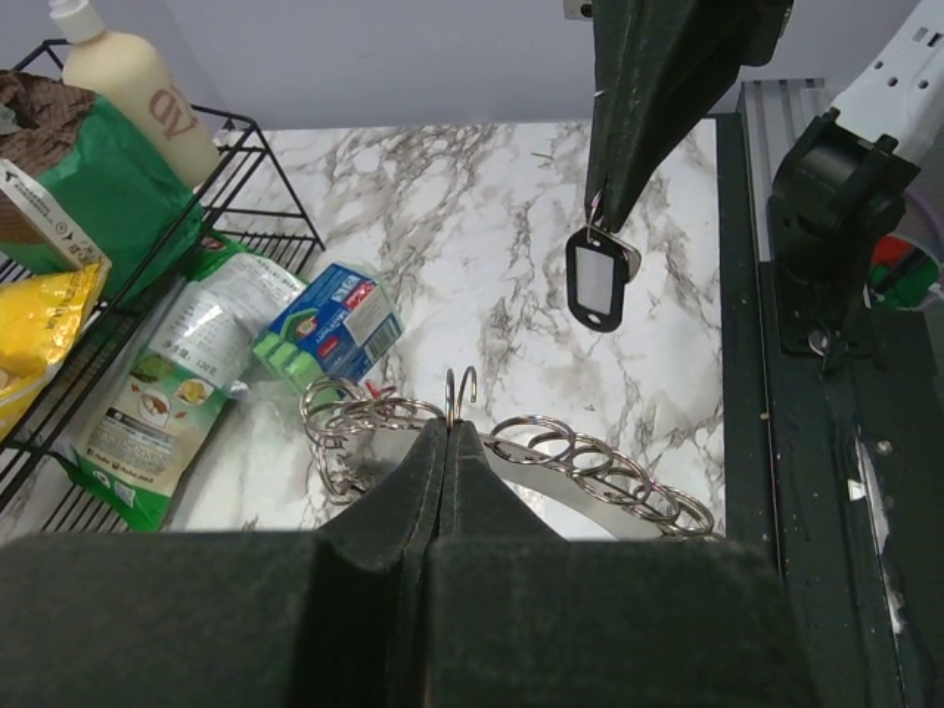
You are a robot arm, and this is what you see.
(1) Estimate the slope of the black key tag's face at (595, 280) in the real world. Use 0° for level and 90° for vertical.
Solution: 87 degrees
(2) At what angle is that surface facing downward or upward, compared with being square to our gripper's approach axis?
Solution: 7 degrees downward
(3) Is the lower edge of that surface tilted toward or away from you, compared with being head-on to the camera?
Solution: Away from me
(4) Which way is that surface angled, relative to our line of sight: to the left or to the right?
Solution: To the left
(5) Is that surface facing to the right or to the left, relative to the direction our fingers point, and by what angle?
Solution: 28 degrees to the left
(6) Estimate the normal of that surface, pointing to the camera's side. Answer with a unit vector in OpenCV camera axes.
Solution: (-0.46, 0.74, -0.49)
